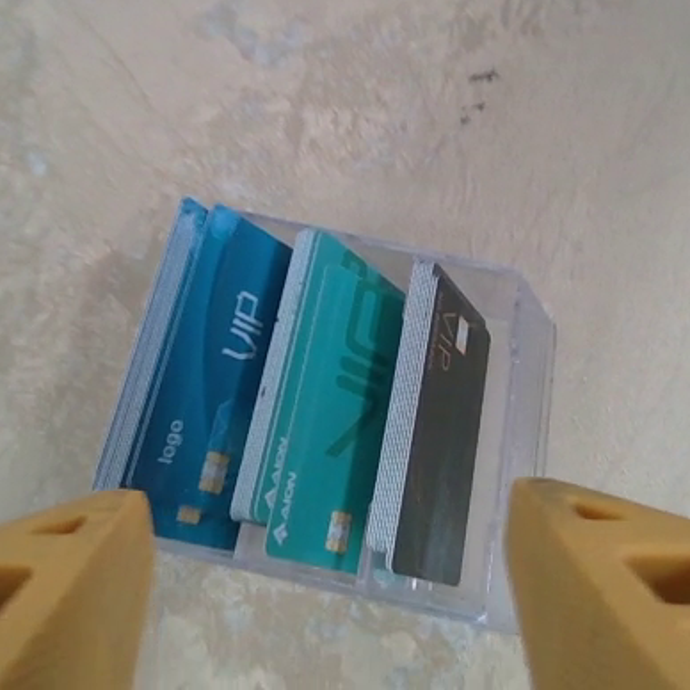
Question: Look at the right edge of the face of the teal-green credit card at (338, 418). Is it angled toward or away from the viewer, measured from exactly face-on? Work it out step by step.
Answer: Normal (right, down, forward): (0.68, -0.07, -0.73)
Result: Away.

